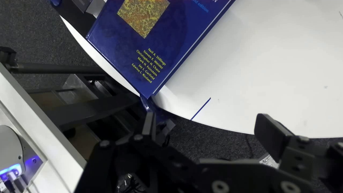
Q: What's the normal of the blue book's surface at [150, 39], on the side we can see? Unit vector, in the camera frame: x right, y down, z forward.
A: x=-0.31, y=0.14, z=-0.94
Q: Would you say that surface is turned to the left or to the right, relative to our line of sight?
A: Left
